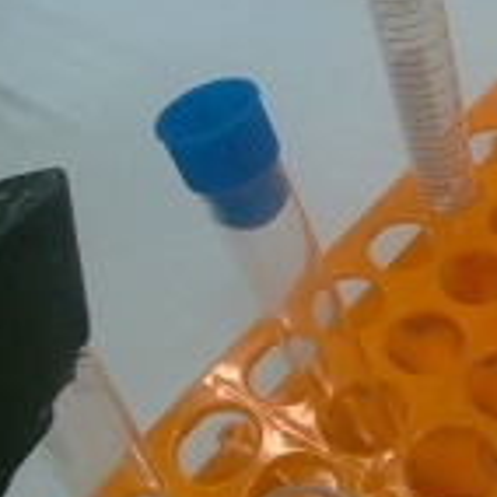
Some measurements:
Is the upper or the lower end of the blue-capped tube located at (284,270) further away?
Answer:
Lower.
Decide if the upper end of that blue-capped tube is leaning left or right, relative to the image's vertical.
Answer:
Left.
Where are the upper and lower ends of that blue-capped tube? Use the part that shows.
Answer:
(196,88) and (374,454)
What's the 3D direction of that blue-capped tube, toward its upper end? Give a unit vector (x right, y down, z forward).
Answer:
x=-0.33, y=-0.63, z=-0.70
